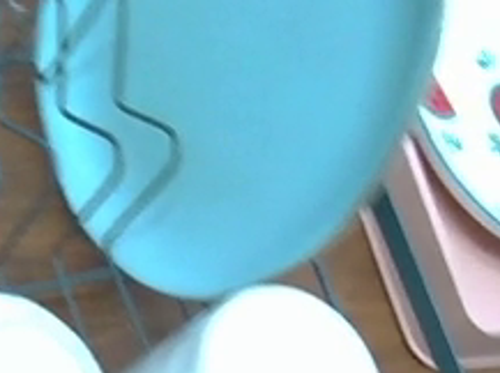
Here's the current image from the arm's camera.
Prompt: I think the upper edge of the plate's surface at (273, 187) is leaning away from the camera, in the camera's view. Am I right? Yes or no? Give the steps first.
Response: Normal (right, down, forward): (-0.57, -0.15, -0.80)
Result: Yes.

